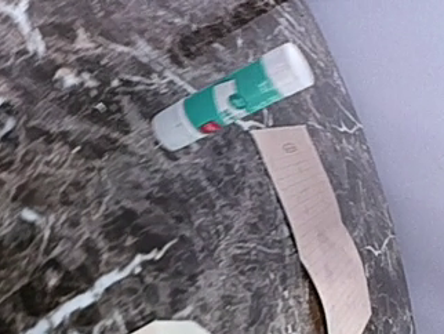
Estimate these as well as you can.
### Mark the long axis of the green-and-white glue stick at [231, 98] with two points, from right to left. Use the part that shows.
[307, 61] and [157, 138]

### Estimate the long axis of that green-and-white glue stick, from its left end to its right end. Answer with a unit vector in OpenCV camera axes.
[0.81, -0.36, -0.46]

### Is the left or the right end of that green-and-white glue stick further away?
the left end

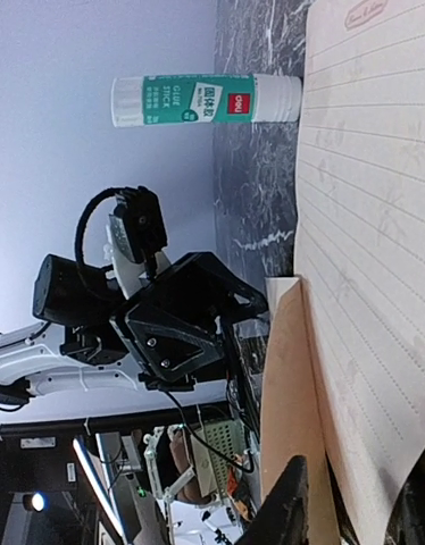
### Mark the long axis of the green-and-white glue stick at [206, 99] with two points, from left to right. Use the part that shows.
[111, 104] and [300, 100]

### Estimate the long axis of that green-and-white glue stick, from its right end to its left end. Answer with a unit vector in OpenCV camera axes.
[-1.00, 0.09, -0.04]

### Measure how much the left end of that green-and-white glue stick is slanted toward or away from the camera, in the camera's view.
toward the camera by 2 degrees

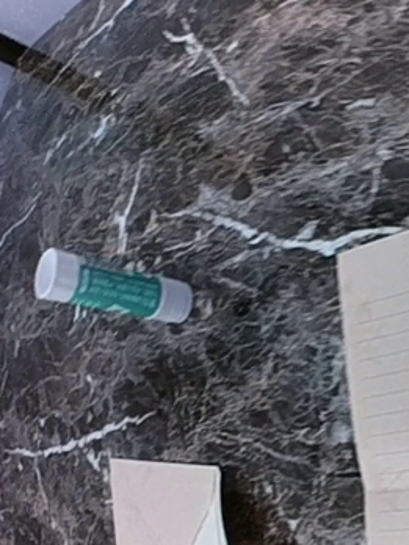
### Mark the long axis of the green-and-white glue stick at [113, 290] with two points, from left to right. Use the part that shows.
[35, 275] and [191, 305]

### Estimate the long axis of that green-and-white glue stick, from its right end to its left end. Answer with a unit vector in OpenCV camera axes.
[-0.77, -0.20, -0.60]

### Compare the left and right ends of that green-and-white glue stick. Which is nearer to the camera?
the left end

